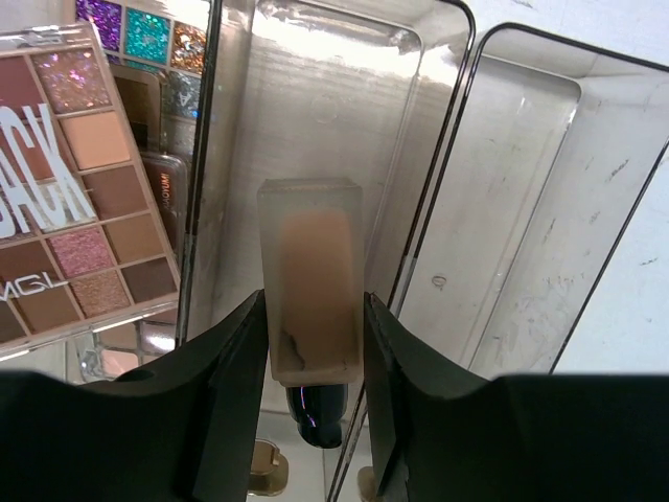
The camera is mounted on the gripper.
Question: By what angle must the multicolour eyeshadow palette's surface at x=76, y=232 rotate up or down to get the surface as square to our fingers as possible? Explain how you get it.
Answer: Normal (right, down, forward): x=0.34, y=0.42, z=-0.84
Fingers: x=0.01, y=-0.77, z=0.64
Result: Turn it down by 24 deg.

